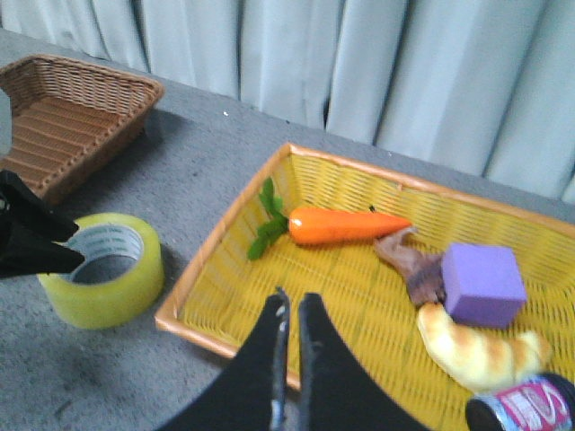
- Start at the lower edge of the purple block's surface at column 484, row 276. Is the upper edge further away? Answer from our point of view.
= yes
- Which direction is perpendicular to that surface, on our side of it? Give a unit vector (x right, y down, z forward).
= (0.01, -0.68, -0.73)
